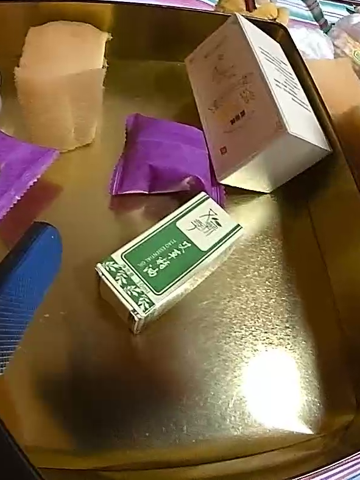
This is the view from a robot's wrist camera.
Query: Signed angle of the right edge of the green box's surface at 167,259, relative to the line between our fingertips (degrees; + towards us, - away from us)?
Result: -14
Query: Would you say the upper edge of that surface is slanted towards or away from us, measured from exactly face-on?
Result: away
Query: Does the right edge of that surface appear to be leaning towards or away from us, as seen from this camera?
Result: away
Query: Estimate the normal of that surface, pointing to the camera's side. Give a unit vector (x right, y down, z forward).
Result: (0.19, -0.46, -0.87)
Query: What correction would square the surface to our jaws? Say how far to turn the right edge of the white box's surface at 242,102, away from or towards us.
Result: turn it away from us by 44°
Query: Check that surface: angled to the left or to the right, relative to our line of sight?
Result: left
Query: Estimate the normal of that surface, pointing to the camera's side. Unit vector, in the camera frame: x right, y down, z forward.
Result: (-0.75, -0.04, -0.66)
